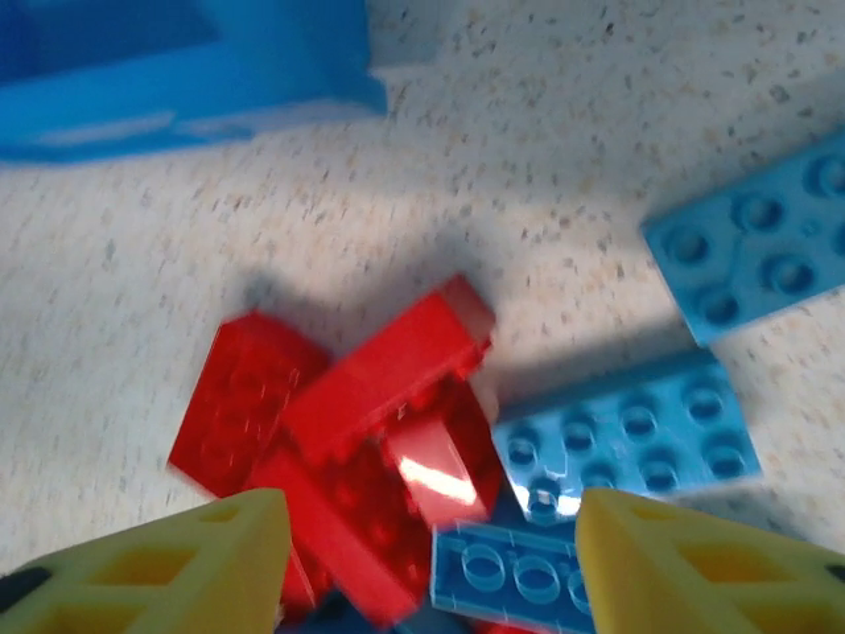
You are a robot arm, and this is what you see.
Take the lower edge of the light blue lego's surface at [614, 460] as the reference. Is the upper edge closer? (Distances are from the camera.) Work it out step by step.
Normal (right, down, forward): x=-0.29, y=0.19, z=-0.94
Result: yes

